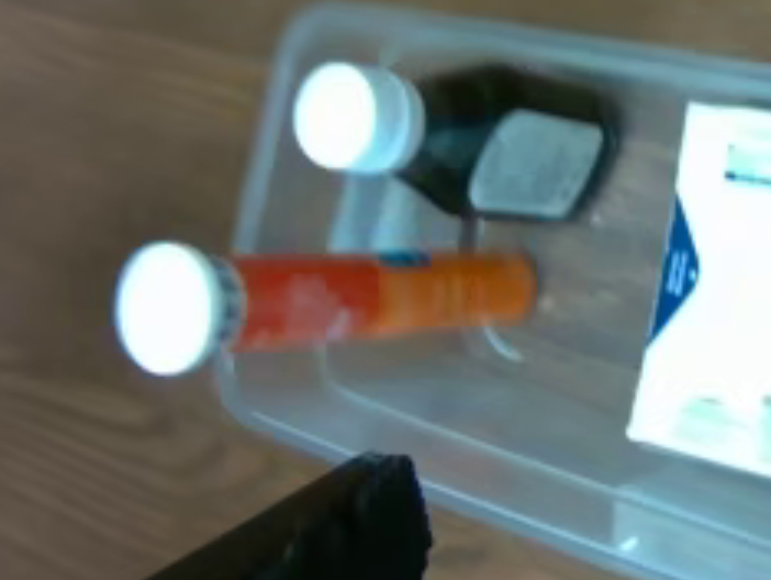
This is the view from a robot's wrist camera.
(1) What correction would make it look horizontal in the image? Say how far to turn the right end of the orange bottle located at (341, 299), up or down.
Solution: Turn it 5° down.
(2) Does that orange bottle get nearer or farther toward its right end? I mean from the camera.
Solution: Farther.
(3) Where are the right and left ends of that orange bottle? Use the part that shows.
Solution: (535, 282) and (116, 318)
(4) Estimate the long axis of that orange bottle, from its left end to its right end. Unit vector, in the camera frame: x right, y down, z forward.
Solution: (0.72, -0.04, 0.69)
